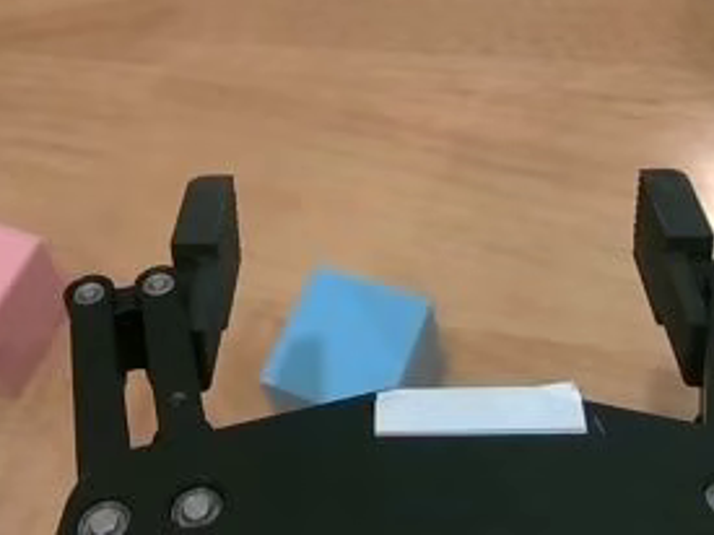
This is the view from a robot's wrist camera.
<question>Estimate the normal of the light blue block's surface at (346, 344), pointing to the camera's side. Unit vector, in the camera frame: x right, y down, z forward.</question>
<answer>x=-0.19, y=-0.50, z=-0.85</answer>
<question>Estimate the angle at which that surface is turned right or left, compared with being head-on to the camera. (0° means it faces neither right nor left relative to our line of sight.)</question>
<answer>left by 13 degrees</answer>
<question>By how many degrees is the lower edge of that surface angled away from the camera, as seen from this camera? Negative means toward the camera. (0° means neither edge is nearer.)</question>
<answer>-27</answer>
